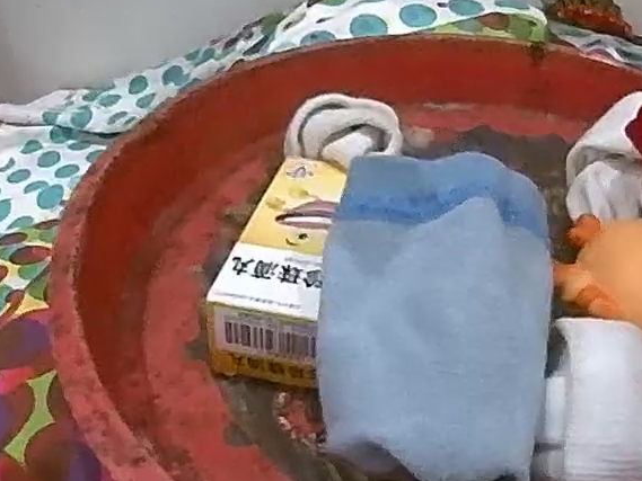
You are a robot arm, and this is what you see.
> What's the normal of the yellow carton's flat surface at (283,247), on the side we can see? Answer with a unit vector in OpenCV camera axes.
(0.00, -0.80, -0.59)
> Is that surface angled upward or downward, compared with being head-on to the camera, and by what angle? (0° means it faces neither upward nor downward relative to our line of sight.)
53° up
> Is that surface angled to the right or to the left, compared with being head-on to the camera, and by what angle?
3° left
